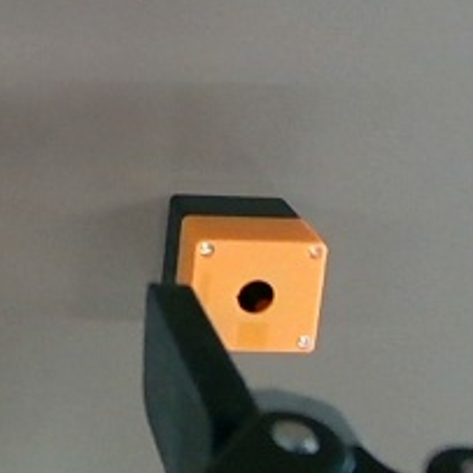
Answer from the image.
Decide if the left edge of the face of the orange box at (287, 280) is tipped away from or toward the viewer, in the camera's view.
toward
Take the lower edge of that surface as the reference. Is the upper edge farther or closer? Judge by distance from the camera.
closer
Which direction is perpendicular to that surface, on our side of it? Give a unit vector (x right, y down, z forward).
x=0.27, y=0.45, z=-0.85
